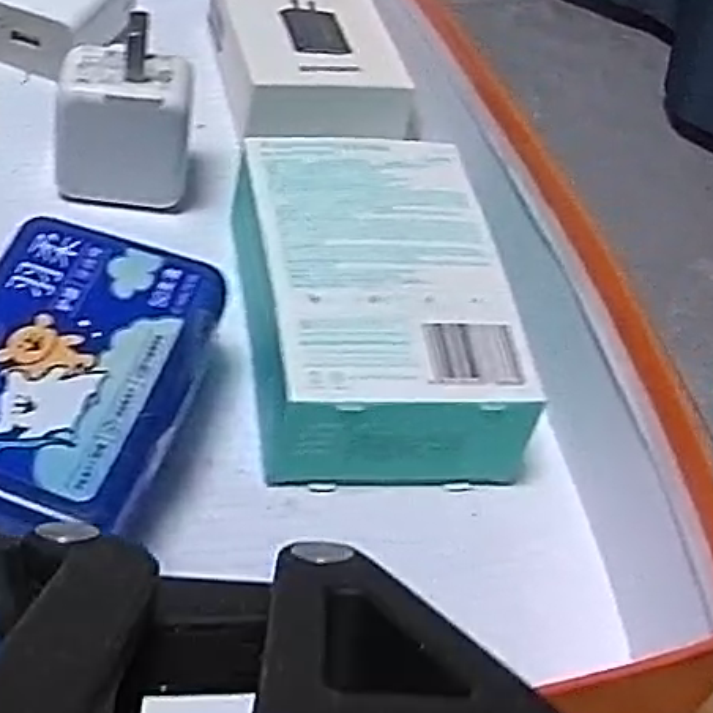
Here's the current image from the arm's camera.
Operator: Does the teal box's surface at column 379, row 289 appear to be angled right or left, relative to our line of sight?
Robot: Right.
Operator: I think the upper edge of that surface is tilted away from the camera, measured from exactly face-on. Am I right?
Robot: Yes.
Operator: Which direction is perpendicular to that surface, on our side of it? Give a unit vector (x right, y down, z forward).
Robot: [0.23, -0.67, -0.71]
